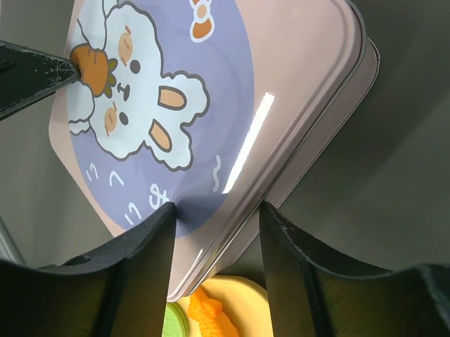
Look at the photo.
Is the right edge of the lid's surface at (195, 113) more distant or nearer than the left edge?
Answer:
nearer
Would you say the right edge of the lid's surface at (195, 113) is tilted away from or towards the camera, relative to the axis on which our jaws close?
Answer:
towards
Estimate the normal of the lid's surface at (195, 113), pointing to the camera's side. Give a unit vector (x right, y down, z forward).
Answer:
(-0.60, 0.11, -0.79)
